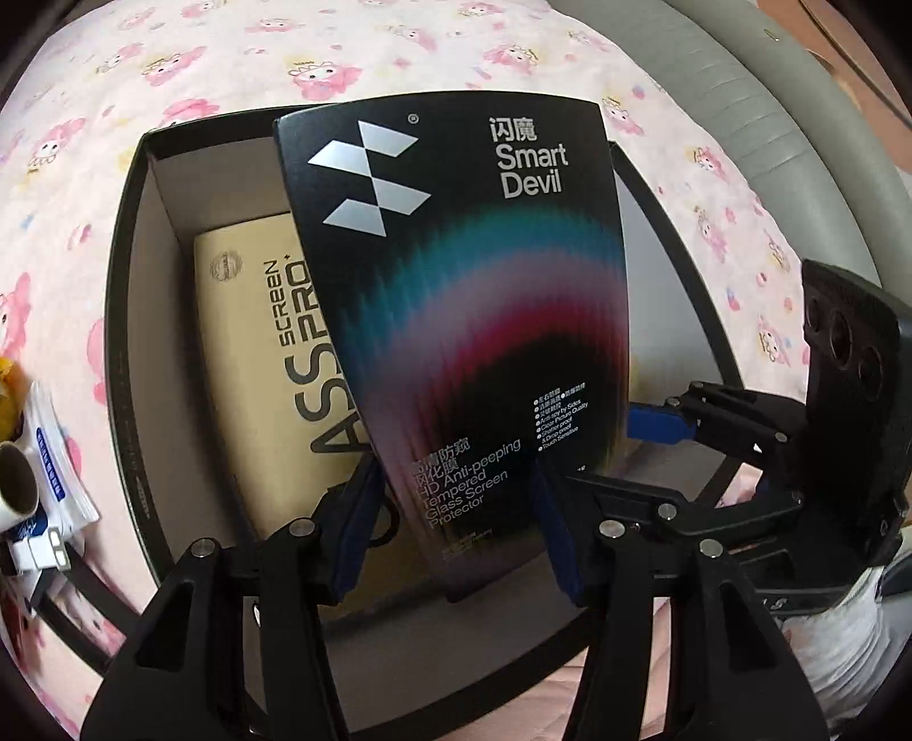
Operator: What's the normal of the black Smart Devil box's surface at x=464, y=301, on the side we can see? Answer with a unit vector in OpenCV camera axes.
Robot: x=0.44, y=0.27, z=-0.85
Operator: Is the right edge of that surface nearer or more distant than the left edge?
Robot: More distant.
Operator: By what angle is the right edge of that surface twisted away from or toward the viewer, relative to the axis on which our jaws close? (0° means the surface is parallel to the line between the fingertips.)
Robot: Away by 25°.
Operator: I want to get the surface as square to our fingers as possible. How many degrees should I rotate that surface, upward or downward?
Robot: Turn it up by 3°.
